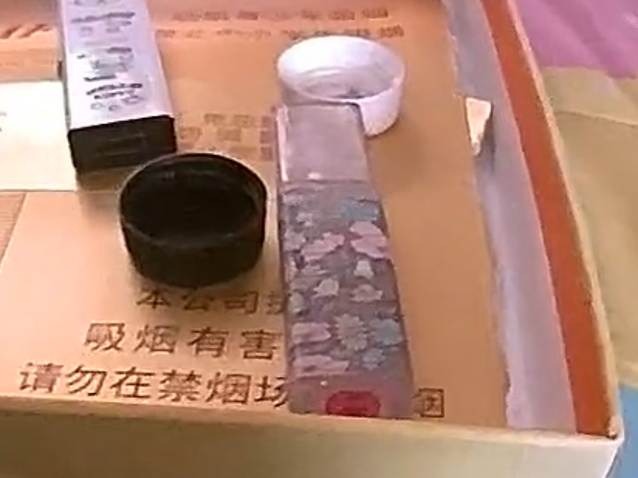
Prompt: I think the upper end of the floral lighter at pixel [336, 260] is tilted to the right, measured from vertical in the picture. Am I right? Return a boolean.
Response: false

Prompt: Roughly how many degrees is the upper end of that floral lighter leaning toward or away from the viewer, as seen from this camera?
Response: away from the viewer by 50°

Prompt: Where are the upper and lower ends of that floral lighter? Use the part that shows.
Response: [309, 100] and [358, 422]

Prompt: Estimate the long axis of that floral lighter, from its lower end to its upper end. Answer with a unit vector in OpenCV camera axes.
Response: x=-0.08, y=-0.65, z=0.76

